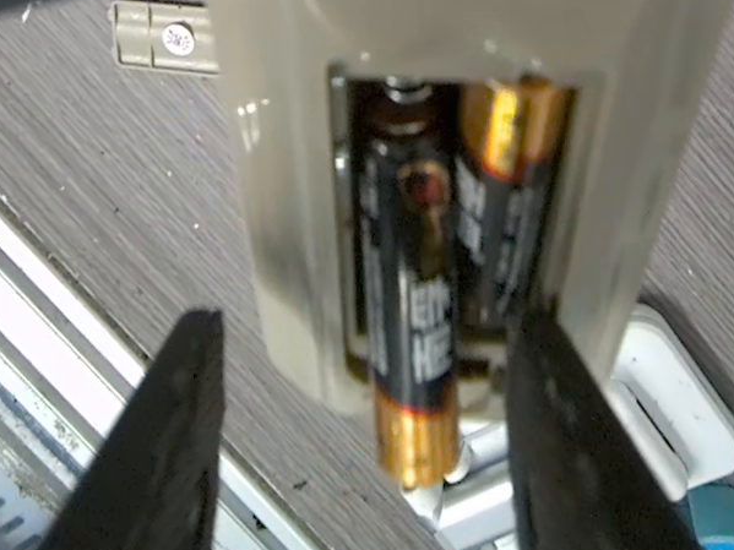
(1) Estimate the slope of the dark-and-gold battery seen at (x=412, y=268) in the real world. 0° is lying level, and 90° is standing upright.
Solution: 6 deg
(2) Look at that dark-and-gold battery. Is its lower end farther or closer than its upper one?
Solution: farther
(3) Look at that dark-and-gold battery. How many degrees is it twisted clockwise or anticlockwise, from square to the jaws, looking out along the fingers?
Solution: 1 deg anticlockwise
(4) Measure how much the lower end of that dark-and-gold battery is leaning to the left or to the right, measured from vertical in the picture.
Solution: 0 deg
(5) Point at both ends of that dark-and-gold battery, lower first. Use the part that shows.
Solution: (x=412, y=489) and (x=412, y=82)
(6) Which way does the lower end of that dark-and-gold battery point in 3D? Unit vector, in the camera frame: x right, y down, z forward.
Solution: [0.03, 0.69, 0.73]
